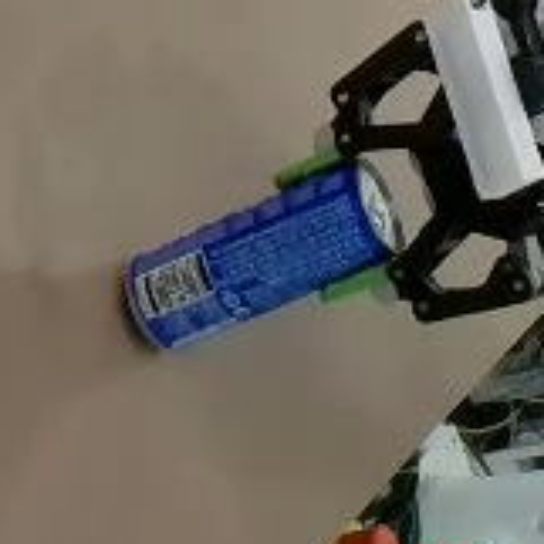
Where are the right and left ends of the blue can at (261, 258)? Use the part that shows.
(391, 203) and (132, 315)
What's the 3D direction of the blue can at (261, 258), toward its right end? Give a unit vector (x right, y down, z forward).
(0.86, -0.36, -0.37)
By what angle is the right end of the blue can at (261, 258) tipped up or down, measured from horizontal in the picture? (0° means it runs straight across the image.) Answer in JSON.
{"direction": "up", "degrees": 23}
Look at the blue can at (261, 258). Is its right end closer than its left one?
yes
